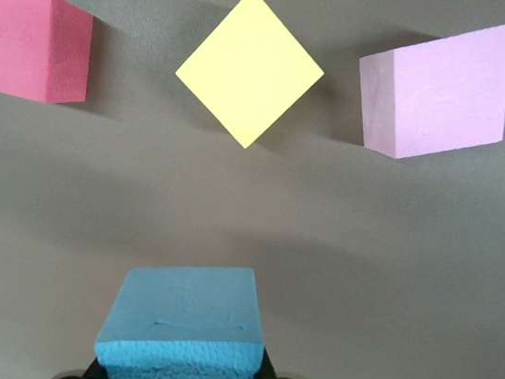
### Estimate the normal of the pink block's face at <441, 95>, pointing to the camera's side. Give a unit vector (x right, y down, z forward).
(0.03, 0.24, -0.97)

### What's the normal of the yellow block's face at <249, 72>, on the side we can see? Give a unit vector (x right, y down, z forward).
(0.04, 0.26, -0.97)

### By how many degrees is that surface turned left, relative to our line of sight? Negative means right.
-2

